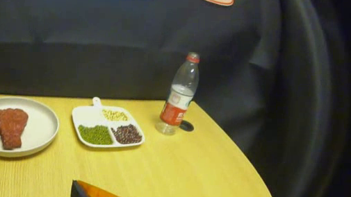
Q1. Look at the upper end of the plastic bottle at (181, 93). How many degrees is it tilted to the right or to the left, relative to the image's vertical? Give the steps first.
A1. Ends: upper (194, 52); lower (164, 133)
Result: 20 degrees right

